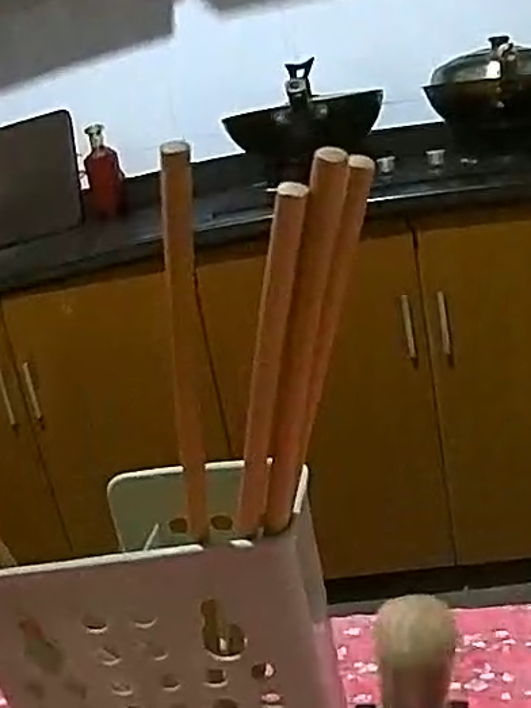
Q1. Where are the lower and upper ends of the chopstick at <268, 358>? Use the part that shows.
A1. <246, 536> and <295, 183>

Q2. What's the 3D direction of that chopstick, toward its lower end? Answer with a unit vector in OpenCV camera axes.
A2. [-0.10, 0.77, 0.63]

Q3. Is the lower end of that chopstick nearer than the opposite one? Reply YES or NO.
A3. NO

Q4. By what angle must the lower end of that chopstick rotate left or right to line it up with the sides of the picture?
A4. turn it right by 8°

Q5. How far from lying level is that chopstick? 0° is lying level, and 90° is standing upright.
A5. 60°

